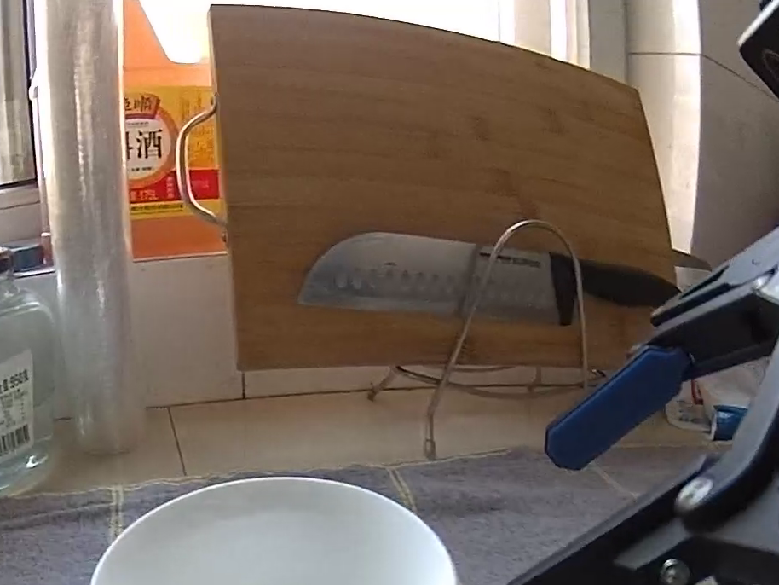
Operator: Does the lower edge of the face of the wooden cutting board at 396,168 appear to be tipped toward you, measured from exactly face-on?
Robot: yes
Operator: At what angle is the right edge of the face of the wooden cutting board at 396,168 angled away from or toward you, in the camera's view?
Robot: 25° away
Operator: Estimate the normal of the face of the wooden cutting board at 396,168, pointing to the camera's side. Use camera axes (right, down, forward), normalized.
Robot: [0.38, -0.20, -0.90]
